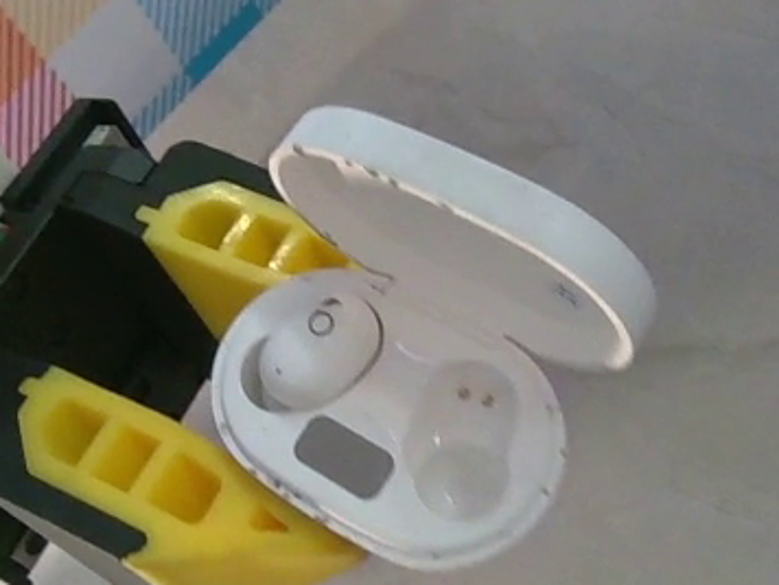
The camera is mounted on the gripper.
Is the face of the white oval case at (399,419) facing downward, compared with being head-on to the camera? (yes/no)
No.

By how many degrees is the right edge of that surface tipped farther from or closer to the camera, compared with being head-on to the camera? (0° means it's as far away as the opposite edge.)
Closer by 4°.

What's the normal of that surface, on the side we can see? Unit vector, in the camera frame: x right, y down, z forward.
x=-0.08, y=-0.39, z=-0.92

